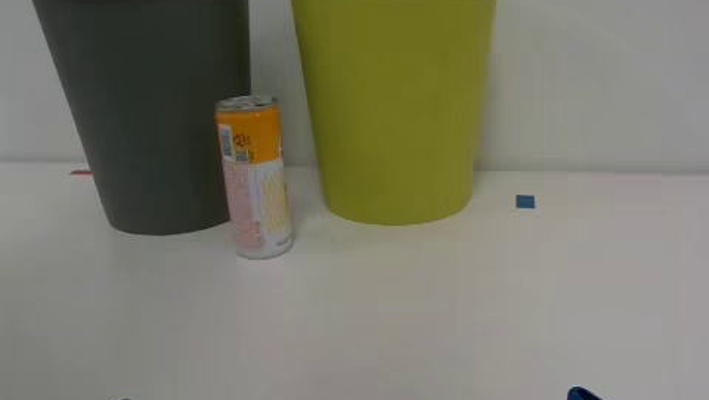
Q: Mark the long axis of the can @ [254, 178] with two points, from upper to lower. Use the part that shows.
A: [242, 96] and [266, 258]
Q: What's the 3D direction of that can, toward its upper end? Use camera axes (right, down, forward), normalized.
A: [-0.07, -0.93, -0.36]
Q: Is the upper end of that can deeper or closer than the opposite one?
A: Closer.
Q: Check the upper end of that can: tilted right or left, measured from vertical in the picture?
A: Left.
